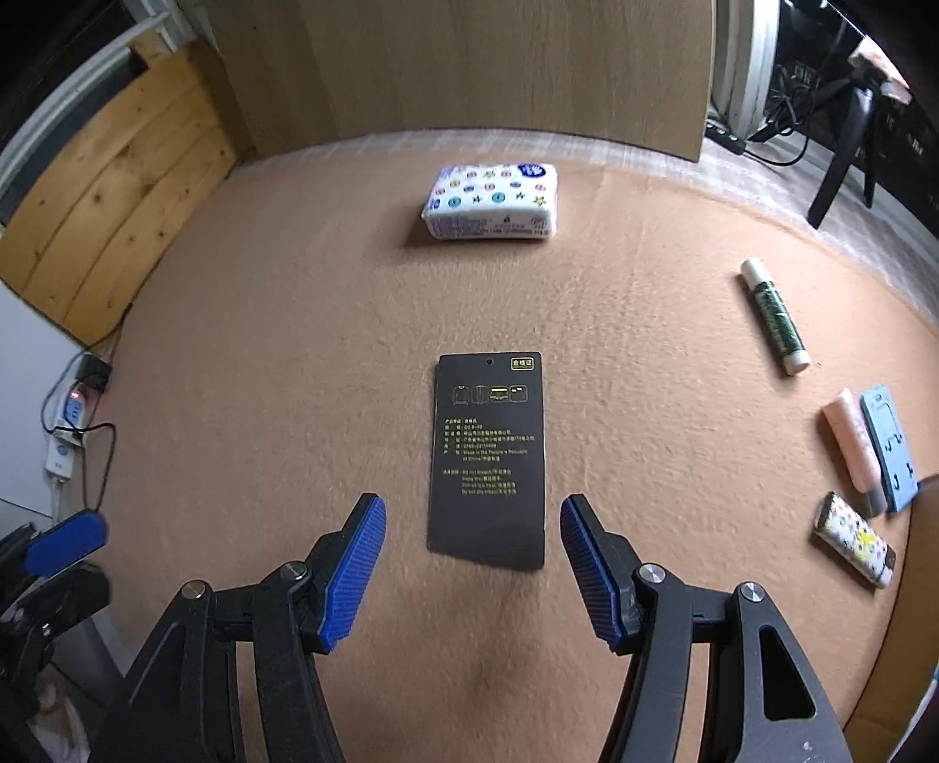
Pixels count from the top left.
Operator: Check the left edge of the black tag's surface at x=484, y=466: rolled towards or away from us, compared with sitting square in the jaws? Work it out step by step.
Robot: Normal (right, down, forward): [-0.21, -0.40, -0.89]
Line between the fingertips: [1.00, 0.00, 0.00]
Result: Away from us.
